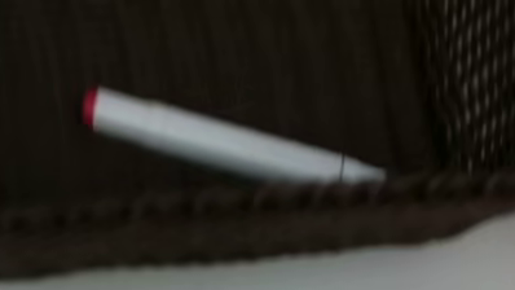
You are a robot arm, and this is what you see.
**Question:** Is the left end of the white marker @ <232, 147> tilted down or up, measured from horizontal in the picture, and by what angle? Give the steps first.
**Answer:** Ends: left <83, 110>; right <382, 183>
Result: 14° up

